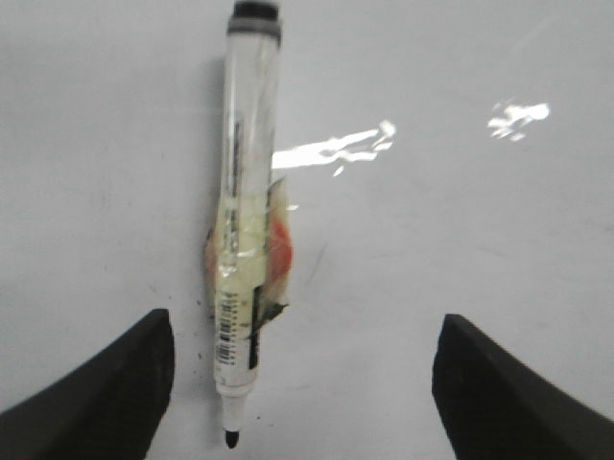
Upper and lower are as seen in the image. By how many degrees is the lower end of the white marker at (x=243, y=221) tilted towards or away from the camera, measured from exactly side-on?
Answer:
away from the camera by 14 degrees
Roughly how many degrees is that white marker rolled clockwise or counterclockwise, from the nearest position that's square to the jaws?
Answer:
clockwise by 2 degrees
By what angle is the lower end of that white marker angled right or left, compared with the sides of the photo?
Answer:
left by 3 degrees
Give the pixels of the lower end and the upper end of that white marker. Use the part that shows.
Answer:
(x=231, y=448) and (x=253, y=1)
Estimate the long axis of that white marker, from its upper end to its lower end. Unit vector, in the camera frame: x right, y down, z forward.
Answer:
(-0.07, 0.98, 0.20)
